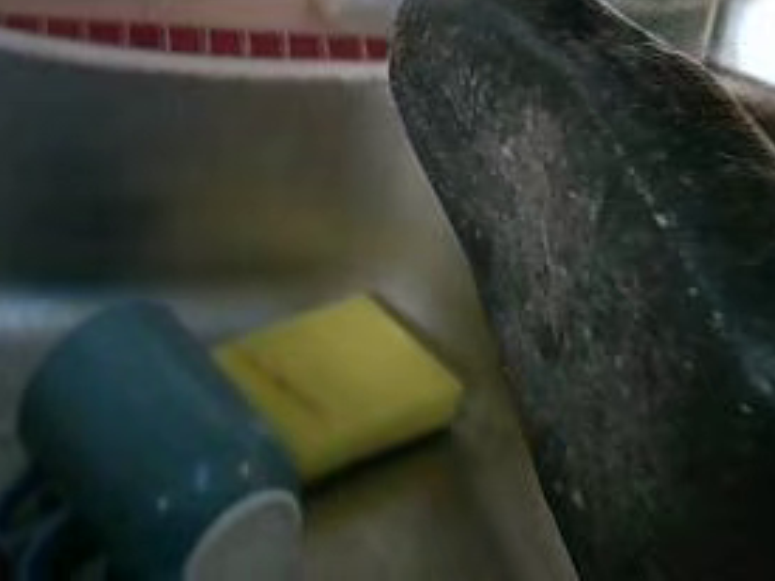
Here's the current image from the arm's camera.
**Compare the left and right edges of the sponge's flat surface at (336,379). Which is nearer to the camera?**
left

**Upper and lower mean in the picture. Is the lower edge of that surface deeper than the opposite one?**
no

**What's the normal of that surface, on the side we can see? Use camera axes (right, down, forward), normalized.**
x=0.21, y=-0.74, z=-0.64

